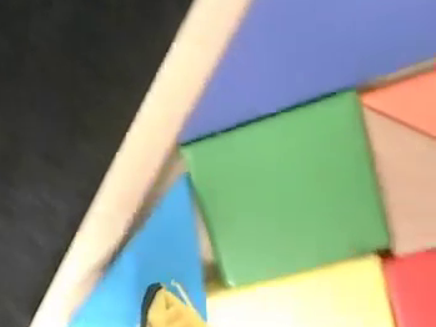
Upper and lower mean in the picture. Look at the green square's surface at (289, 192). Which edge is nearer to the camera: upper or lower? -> Upper.
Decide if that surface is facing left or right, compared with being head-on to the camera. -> Right.
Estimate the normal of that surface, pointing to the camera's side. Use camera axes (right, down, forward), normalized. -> (0.12, 0.18, -0.98)
